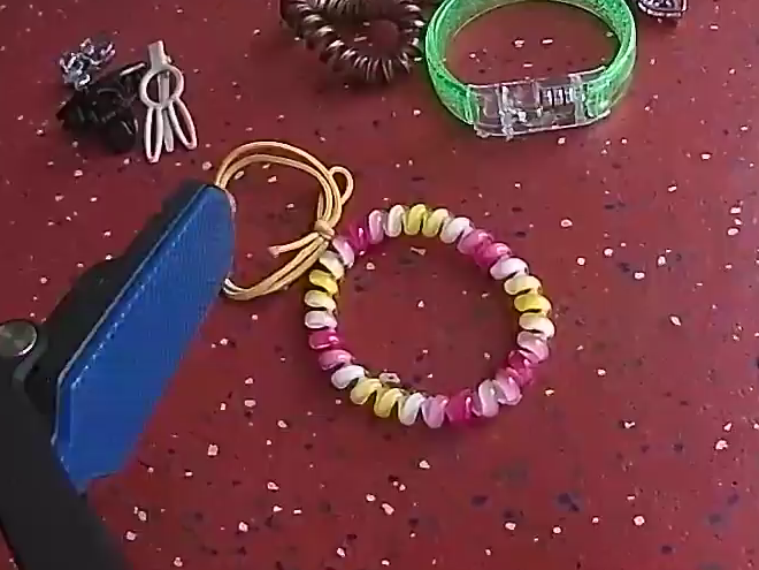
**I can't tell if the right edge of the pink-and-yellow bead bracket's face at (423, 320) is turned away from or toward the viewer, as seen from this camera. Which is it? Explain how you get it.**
Normal (right, down, forward): (-0.22, -0.44, -0.87)
Result: toward the viewer

